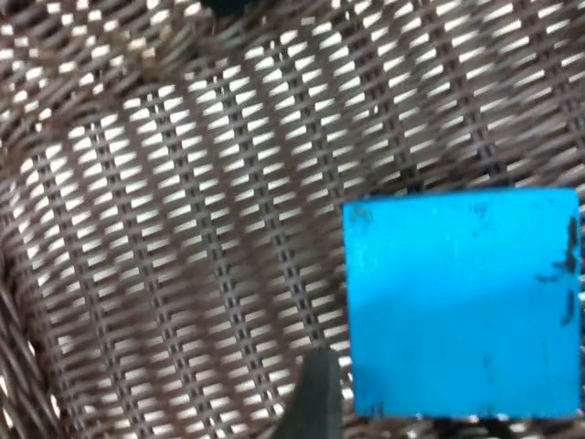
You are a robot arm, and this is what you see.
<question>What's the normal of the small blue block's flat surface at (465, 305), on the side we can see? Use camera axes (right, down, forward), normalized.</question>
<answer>(-0.19, 0.00, -0.98)</answer>
